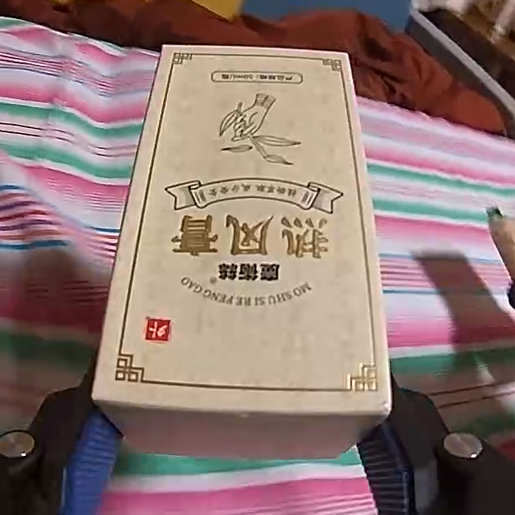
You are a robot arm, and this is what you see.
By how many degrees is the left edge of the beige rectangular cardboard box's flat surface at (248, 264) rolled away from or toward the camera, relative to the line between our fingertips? toward by 1°
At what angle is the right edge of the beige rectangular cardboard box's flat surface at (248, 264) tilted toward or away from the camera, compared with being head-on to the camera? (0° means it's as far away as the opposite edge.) away by 3°
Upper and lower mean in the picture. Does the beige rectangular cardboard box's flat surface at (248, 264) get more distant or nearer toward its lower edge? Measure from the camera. nearer
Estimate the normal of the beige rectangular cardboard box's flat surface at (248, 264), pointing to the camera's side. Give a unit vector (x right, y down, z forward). [0.06, -0.48, -0.87]
